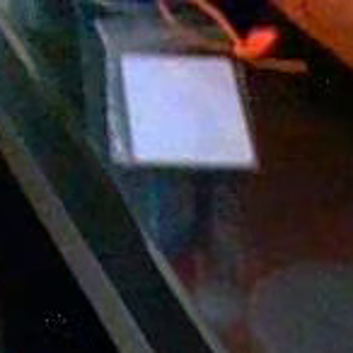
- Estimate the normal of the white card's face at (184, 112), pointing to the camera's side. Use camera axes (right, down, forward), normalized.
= x=0.02, y=-0.79, z=-0.62
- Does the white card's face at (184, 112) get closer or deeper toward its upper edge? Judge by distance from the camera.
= Deeper
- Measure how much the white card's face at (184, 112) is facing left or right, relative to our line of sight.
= Right by 3°
